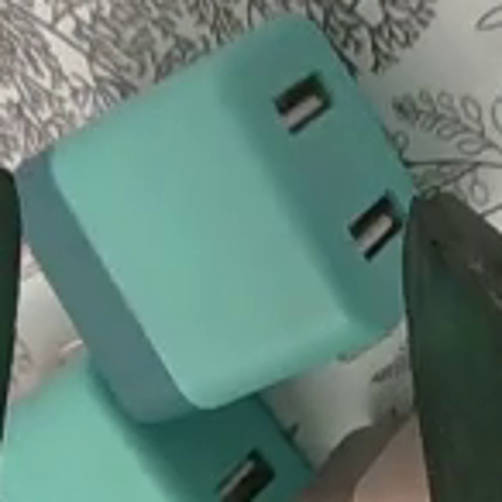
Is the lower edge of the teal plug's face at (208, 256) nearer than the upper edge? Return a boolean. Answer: false
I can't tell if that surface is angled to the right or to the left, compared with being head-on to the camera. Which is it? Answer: left
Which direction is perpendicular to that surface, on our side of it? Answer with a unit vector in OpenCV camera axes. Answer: (-0.49, 0.40, -0.77)
